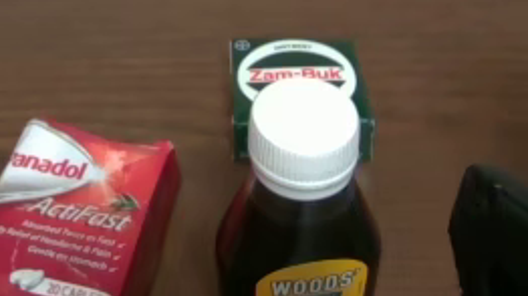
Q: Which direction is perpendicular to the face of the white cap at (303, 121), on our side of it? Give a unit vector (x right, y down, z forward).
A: (0.04, -0.63, -0.78)
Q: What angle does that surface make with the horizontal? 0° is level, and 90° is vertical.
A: 3 degrees
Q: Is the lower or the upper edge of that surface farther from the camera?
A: upper
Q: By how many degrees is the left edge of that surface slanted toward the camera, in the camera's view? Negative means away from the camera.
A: 6
